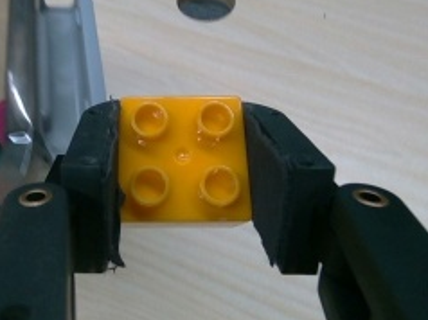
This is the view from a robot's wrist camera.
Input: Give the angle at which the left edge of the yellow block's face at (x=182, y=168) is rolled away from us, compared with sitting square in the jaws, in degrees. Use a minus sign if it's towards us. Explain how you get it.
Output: Normal (right, down, forward): x=0.15, y=-0.25, z=-0.96
Line between the fingertips: x=0.98, y=-0.01, z=0.17
Result: 1
